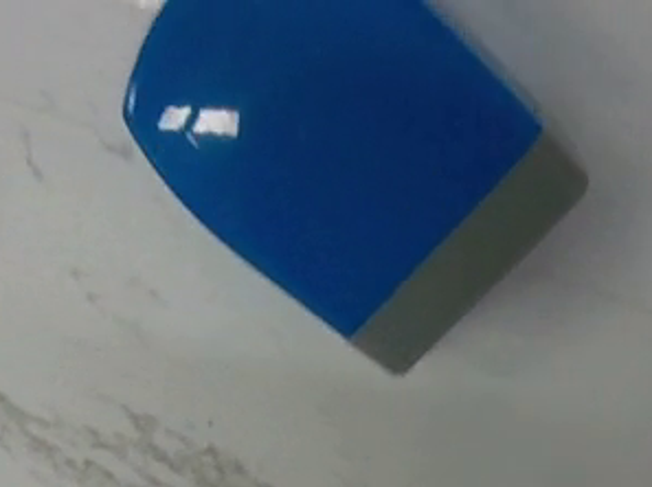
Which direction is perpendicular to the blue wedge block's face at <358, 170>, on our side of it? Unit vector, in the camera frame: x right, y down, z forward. [-0.12, 0.35, -0.93]
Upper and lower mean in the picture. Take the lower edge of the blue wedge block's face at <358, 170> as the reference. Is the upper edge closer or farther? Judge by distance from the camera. closer
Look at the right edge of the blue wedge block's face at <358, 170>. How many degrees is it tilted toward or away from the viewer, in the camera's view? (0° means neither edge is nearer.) 5 deg toward
